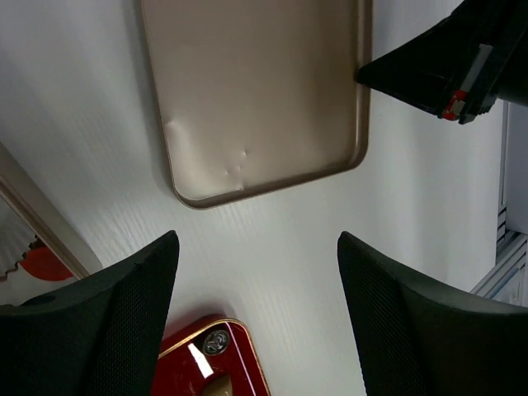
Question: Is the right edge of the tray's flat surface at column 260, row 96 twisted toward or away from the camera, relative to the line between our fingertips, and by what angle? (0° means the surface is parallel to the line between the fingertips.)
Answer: 31° away

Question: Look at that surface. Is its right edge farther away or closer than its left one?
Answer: farther away

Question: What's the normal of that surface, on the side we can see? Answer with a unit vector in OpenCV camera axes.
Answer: (0.53, 0.24, -0.81)

